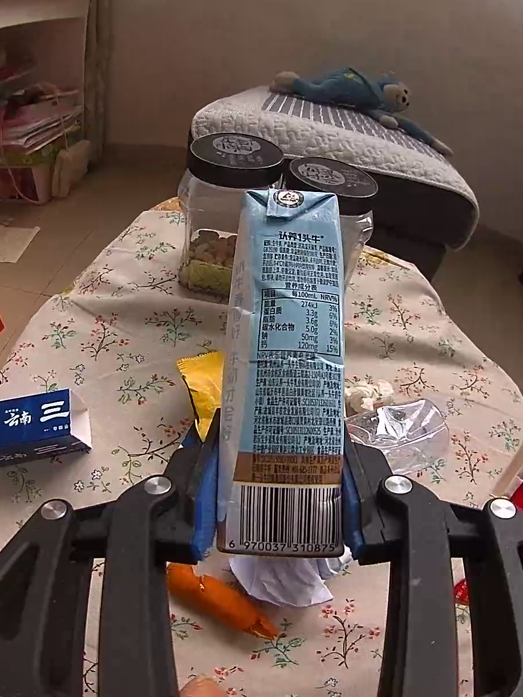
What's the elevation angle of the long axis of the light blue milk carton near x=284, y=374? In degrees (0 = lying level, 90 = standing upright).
24°.
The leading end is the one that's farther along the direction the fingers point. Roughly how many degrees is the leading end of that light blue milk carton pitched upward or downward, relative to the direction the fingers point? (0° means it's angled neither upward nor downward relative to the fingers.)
Up by 57°.
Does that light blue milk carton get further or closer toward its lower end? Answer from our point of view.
Closer.
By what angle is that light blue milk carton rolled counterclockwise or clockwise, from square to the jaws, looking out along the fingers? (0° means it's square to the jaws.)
CW by 4°.
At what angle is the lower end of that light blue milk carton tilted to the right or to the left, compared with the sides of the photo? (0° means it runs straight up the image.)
Left by 3°.
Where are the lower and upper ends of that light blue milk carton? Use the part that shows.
x=273, y=558 and x=293, y=189
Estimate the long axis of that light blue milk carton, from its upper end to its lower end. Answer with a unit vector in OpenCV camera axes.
(-0.07, 0.96, -0.26)
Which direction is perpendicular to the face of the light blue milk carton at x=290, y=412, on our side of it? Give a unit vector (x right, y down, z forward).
(-0.07, -0.26, -0.96)
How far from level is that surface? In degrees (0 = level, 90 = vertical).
27°.
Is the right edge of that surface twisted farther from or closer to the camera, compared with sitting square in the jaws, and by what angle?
Closer by 2°.
